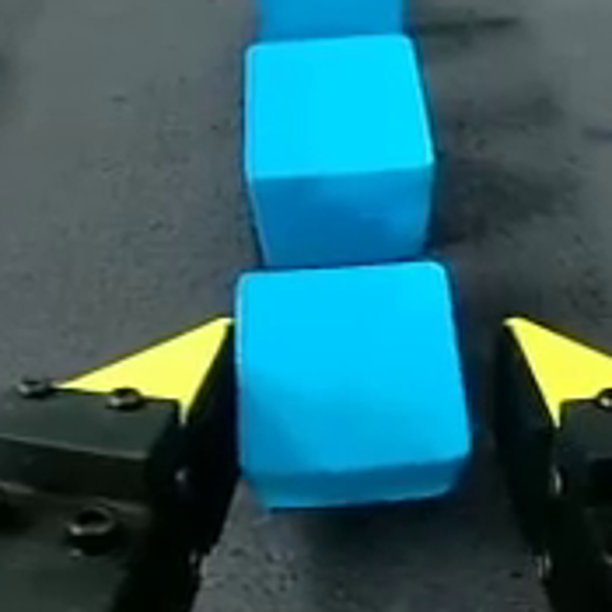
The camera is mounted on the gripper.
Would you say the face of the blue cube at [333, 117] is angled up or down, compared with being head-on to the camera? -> up
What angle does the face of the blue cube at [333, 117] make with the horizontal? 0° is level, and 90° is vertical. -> 1 degree
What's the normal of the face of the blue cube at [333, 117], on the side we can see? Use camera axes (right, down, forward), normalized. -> [-0.09, -0.41, -0.91]
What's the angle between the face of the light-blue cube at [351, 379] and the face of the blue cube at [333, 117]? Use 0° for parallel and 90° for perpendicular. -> 1 degree
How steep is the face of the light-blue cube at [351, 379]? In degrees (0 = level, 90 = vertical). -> 1 degree
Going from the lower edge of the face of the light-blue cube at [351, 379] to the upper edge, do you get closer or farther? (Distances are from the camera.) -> farther
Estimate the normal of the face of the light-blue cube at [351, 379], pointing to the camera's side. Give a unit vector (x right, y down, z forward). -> [-0.10, -0.40, -0.91]
